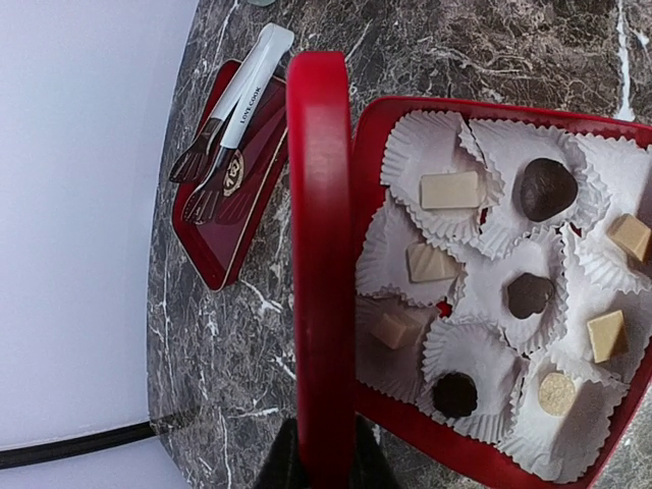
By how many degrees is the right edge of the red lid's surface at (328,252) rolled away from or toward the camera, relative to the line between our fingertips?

3 degrees away from the camera

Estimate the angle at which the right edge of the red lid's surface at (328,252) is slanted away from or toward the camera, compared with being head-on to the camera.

4 degrees away from the camera

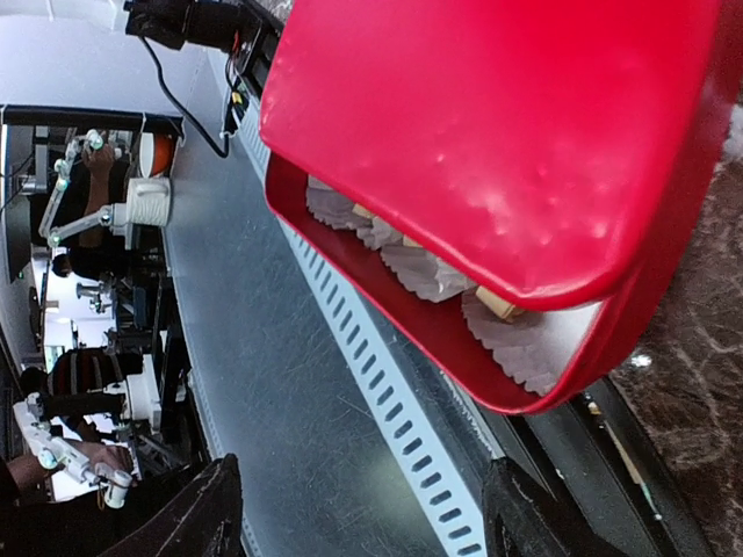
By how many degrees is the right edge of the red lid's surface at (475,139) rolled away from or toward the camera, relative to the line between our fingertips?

51 degrees toward the camera

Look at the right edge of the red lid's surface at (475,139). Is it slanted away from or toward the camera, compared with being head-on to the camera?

toward the camera

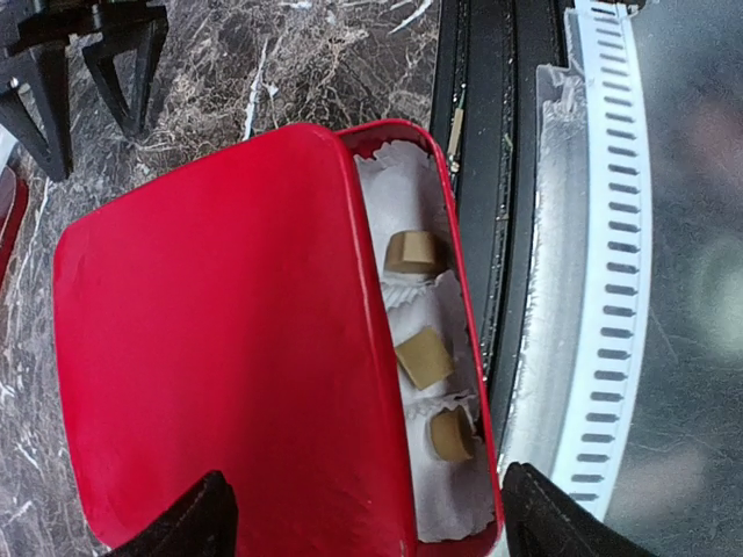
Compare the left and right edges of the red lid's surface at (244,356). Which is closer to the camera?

the right edge

